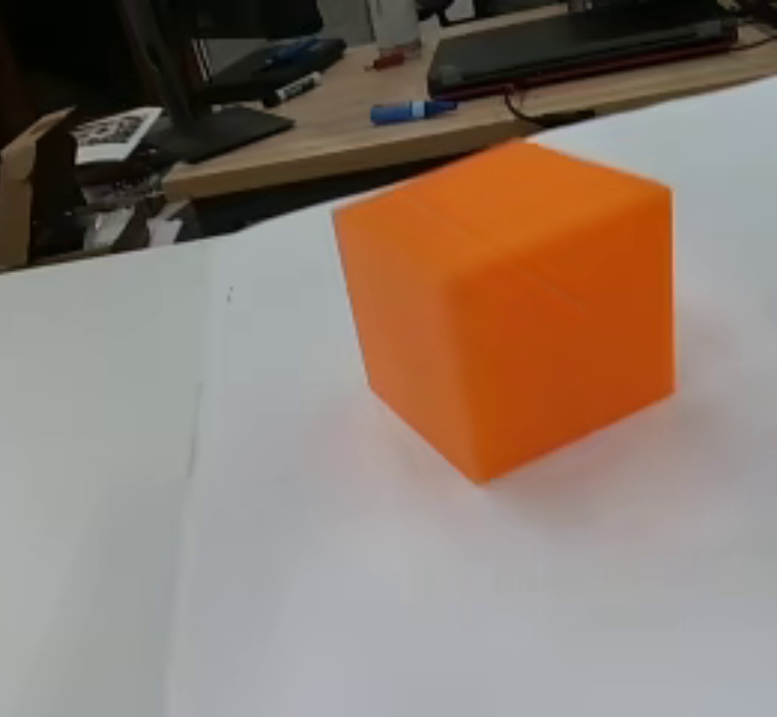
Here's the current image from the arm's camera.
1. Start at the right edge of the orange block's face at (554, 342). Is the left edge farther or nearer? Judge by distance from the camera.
nearer
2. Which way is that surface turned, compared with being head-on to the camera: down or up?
down
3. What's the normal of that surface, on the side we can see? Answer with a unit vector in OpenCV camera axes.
(0.44, 0.38, -0.81)
